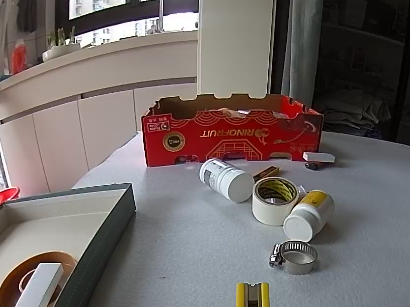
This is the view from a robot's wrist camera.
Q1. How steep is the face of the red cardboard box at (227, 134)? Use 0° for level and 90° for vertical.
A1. 88°

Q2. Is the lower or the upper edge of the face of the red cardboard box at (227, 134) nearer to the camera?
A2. the upper edge

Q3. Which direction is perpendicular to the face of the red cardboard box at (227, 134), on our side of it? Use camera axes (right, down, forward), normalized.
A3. (0.04, 0.33, -0.94)

